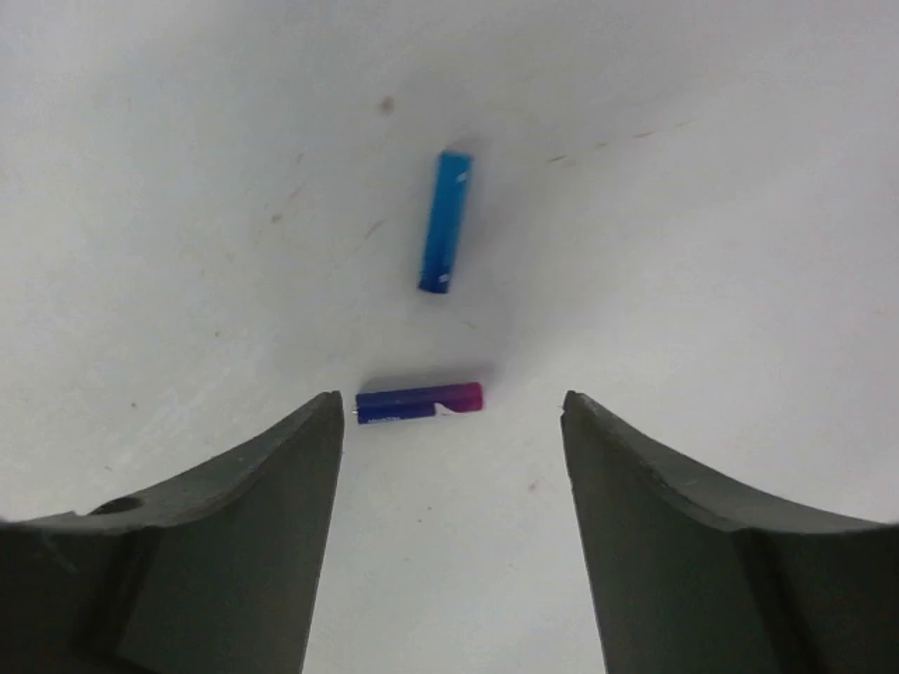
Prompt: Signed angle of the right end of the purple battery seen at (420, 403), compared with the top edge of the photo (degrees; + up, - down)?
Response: 6

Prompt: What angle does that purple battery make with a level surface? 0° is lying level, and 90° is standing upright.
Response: 2 degrees

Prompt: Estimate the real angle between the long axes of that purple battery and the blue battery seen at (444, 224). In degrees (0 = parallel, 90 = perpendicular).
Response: 80 degrees

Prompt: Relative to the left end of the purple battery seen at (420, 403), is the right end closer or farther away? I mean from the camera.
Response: farther away

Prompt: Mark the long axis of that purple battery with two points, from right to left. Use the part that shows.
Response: (483, 396) and (356, 409)

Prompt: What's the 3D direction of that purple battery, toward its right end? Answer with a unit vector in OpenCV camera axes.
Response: (0.97, -0.08, 0.23)

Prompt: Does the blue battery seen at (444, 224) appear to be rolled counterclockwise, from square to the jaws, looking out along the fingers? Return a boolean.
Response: false

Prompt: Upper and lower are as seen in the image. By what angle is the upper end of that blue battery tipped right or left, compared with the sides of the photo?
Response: 10 degrees right

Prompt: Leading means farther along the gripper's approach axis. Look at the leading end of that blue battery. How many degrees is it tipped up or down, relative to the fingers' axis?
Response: 54 degrees up

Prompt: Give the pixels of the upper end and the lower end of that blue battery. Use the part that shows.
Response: (456, 152) and (433, 293)

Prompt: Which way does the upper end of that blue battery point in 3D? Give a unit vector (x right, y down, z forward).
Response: (0.17, -0.95, -0.25)

